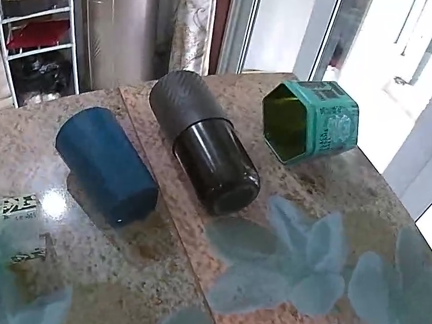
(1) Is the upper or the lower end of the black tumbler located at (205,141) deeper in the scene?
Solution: upper
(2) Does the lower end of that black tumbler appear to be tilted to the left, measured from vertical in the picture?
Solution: no
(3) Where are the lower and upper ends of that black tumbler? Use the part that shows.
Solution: (239,210) and (170,72)
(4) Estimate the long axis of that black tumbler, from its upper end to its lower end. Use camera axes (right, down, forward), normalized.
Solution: x=0.38, y=0.79, z=-0.49
